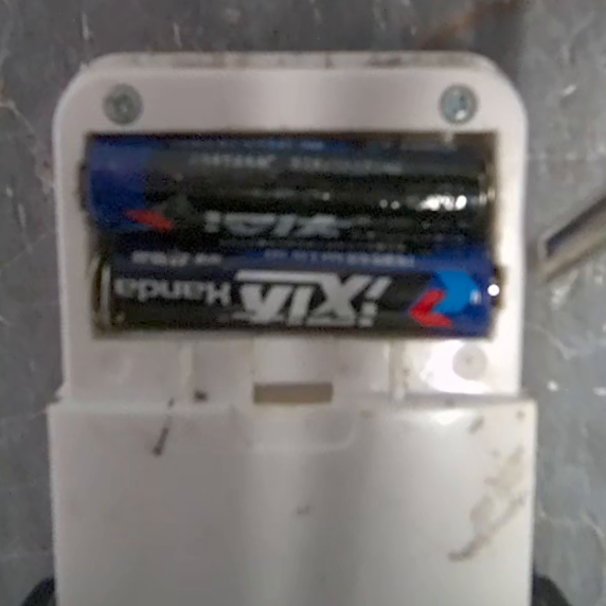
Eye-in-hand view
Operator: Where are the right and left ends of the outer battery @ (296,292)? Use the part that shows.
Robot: (499,296) and (95,288)
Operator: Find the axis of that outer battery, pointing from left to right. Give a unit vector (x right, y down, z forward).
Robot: [1.00, 0.02, -0.03]
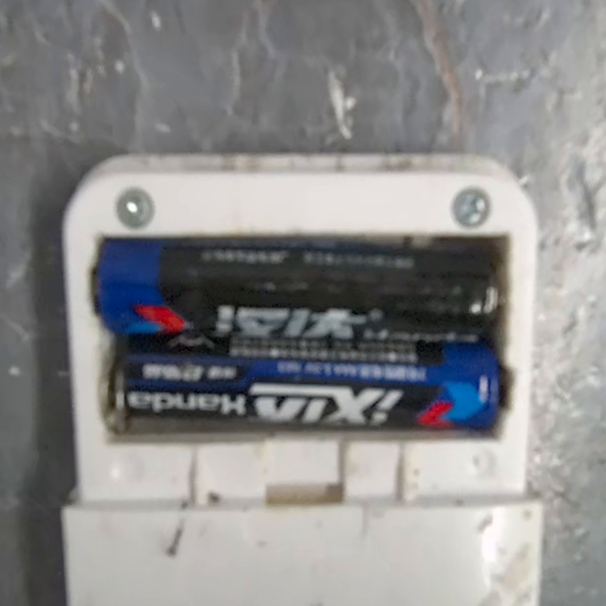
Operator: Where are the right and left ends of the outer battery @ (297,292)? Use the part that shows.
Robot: (499,293) and (95,290)
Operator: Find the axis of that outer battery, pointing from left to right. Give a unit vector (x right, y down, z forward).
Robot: [1.00, 0.01, 0.06]
